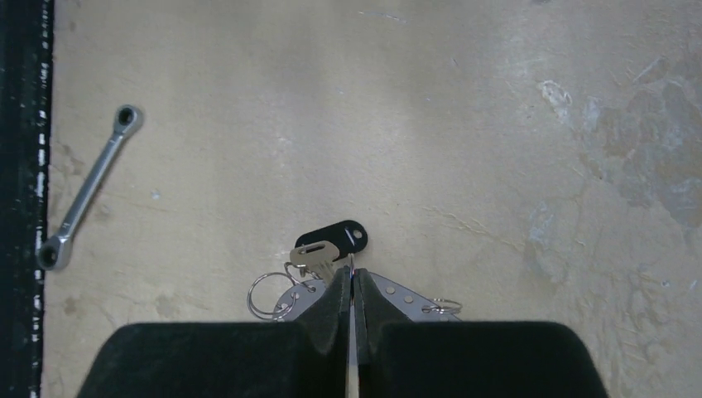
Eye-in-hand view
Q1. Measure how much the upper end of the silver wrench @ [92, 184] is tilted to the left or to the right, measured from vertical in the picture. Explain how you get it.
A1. Ends: upper [135, 107]; lower [44, 269]
Result: 29 deg right

